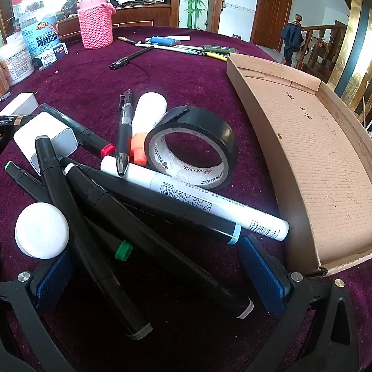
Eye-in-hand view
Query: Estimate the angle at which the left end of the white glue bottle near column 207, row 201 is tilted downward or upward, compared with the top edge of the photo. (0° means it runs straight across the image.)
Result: 22° up
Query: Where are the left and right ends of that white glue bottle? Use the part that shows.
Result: column 126, row 169 and column 287, row 233
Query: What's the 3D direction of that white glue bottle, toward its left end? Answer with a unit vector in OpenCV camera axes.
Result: x=-0.93, y=-0.36, z=0.09
